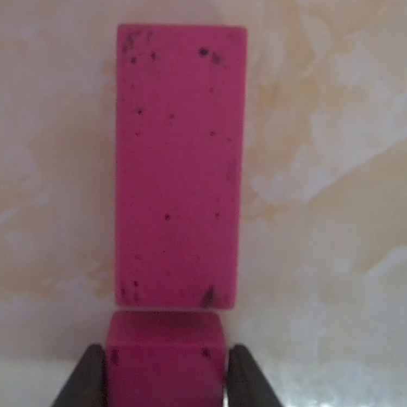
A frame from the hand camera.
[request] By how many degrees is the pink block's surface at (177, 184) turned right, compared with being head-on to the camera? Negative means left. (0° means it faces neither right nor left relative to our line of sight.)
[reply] 2
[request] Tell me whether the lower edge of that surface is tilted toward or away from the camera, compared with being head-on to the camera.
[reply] away
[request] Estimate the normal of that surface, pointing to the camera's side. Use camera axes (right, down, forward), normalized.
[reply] (0.11, 0.21, -0.97)
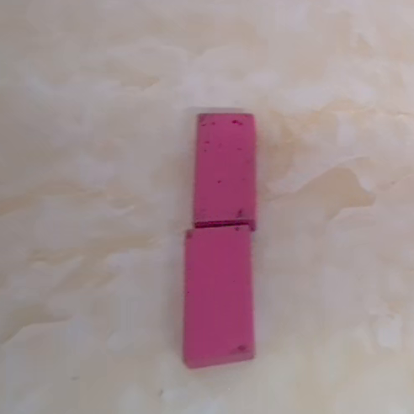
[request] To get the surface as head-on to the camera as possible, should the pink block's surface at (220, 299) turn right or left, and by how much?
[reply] turn it right by 9°
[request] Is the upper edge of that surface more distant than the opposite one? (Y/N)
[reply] Y
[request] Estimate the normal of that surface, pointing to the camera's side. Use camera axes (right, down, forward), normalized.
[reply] (-0.16, -0.44, -0.88)
